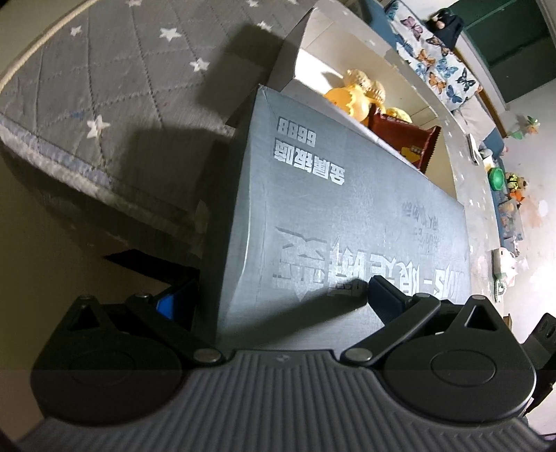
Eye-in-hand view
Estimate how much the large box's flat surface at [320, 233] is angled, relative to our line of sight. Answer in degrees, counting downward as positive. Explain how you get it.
Normal (right, down, forward): x=0.46, y=-0.14, z=-0.88
Result: -8
